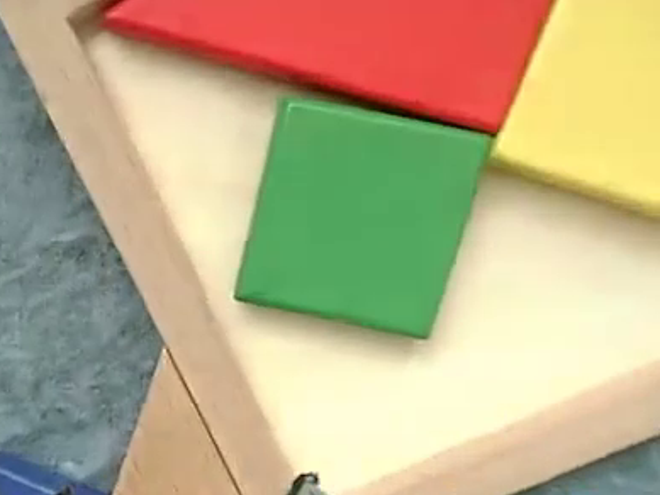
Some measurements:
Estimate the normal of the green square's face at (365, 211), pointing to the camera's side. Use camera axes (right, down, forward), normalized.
[0.14, 0.05, -0.99]

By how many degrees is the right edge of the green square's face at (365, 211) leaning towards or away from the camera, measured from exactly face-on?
10 deg away from the camera

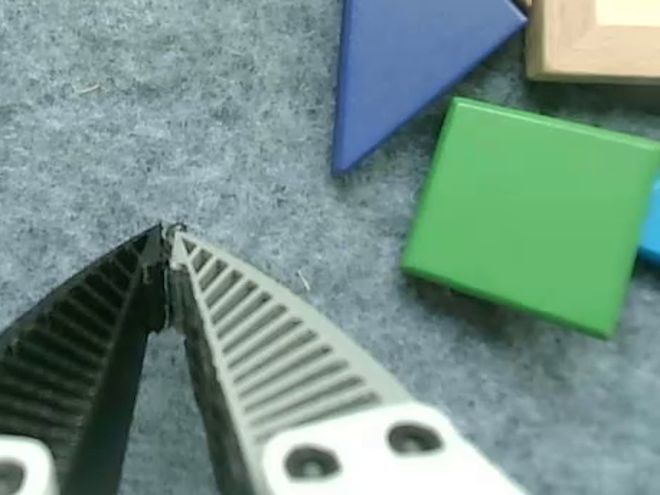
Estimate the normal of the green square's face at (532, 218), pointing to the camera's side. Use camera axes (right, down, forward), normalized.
[-0.16, -0.05, -0.99]

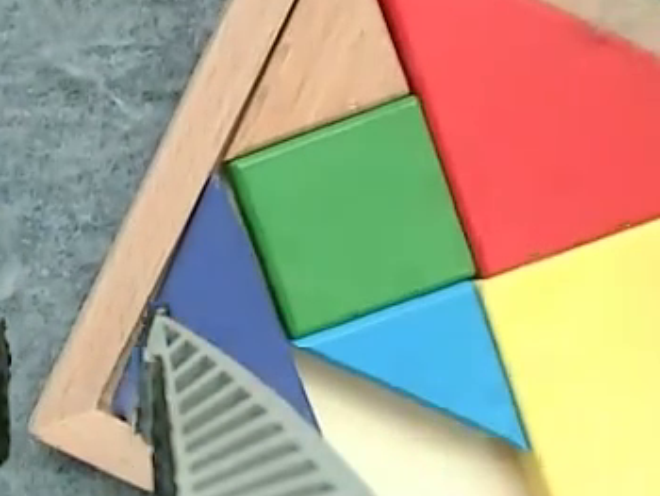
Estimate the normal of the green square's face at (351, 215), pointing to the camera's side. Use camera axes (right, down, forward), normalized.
[0.28, 0.10, -0.95]

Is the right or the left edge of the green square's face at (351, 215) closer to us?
the left edge

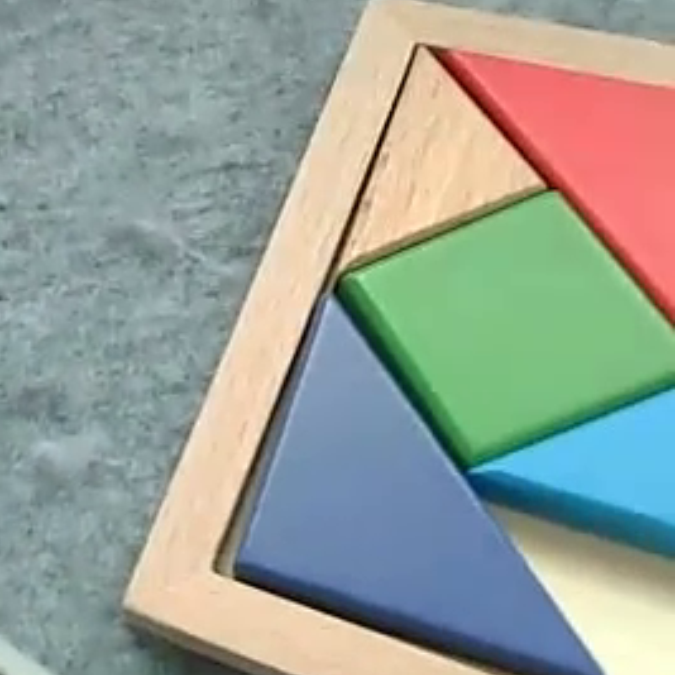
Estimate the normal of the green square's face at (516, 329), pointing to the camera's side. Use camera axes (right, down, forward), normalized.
[0.11, -0.48, -0.87]

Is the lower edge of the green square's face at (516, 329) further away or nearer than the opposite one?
nearer

